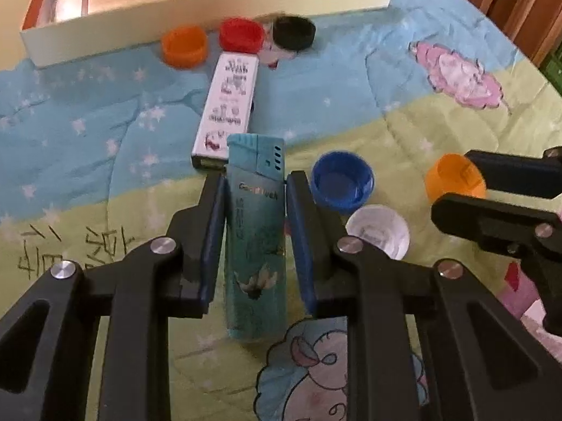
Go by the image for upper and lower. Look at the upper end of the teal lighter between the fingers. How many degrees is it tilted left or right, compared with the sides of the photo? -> 1 degree right
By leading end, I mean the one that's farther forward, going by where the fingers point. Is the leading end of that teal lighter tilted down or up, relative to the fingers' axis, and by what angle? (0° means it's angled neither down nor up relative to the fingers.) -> 50 degrees up
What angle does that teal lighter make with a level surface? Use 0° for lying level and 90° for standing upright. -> 18 degrees
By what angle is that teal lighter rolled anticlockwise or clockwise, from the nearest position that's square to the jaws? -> 1 degree clockwise
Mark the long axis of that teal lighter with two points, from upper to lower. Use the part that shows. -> x=256, y=133 and x=252, y=340
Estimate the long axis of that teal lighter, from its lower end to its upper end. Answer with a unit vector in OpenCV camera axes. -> [0.00, -1.00, 0.08]
